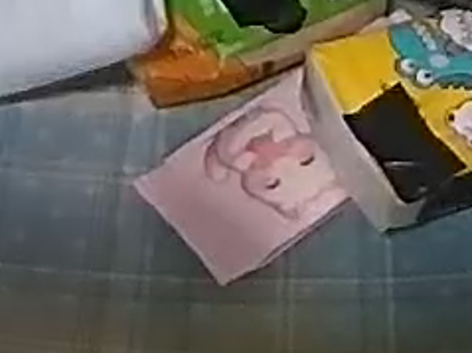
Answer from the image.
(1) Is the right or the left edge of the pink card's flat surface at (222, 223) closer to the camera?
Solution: right
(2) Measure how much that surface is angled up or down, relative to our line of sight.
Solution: 21 degrees up
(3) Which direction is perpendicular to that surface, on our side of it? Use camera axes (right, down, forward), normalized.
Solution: [-0.22, -0.38, -0.90]
